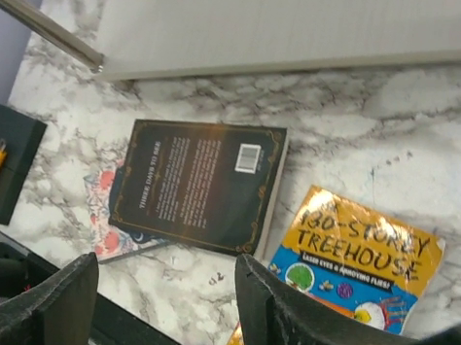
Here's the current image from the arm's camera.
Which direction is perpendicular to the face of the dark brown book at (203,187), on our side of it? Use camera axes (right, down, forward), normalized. [-0.41, -0.28, -0.87]
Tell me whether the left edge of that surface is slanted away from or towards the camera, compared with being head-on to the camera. away
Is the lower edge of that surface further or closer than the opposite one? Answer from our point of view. closer
